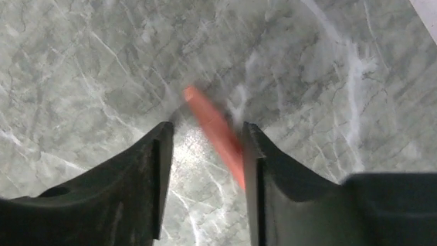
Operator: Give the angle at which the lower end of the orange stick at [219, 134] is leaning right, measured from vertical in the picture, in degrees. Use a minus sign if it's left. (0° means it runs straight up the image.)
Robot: 31
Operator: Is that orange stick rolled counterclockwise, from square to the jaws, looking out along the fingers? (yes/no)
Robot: Yes.
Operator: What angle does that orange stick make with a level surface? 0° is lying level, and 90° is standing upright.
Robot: 7°.
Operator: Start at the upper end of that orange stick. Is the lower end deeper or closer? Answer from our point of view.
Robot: Deeper.
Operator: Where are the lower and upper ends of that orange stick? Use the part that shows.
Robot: [250, 186] and [190, 85]
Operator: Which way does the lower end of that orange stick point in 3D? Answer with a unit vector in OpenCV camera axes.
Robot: [0.48, 0.81, 0.33]
